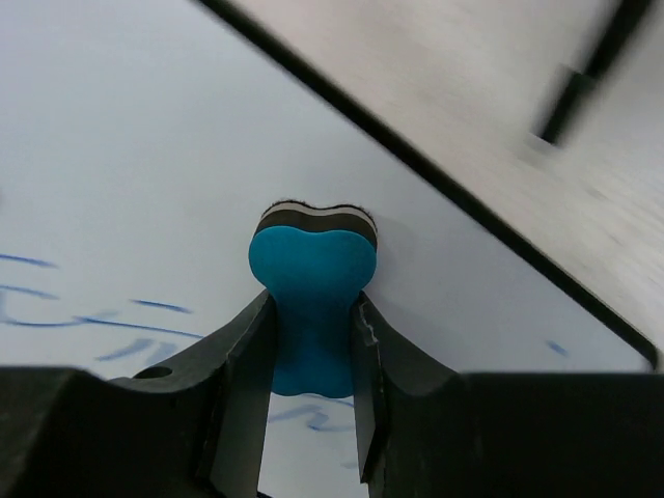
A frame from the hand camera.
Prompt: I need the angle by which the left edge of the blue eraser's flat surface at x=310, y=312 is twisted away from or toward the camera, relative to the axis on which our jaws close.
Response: Away by 3 degrees.

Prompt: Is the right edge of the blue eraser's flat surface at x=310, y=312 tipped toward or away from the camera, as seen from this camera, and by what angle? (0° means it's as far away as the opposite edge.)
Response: Toward by 7 degrees.

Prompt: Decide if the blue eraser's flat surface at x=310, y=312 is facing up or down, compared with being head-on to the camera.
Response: Down.

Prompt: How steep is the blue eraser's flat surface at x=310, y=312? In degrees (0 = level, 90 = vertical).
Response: 39 degrees.

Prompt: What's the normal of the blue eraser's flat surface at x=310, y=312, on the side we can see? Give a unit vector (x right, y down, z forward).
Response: [-0.05, 0.44, -0.90]

